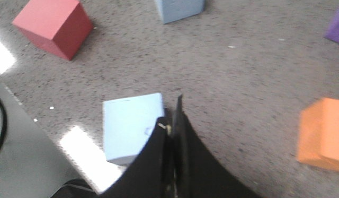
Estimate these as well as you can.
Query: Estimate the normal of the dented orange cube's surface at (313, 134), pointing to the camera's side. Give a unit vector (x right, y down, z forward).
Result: x=-0.96, y=-0.26, z=0.10
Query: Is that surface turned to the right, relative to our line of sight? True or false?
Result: false
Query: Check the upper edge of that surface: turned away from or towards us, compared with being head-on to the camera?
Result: away
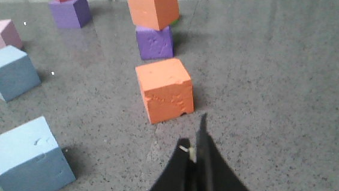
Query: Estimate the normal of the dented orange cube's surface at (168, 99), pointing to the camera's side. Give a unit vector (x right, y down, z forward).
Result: x=0.27, y=0.59, z=-0.76
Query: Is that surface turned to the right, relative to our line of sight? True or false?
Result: true
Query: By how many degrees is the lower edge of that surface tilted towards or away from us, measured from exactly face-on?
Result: away by 38 degrees
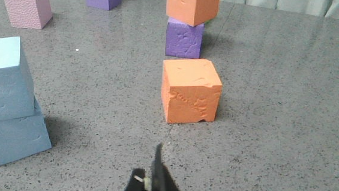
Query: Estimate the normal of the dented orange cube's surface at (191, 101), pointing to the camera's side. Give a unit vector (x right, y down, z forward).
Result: x=0.15, y=0.61, z=-0.78
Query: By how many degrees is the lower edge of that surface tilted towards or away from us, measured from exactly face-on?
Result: away by 40 degrees
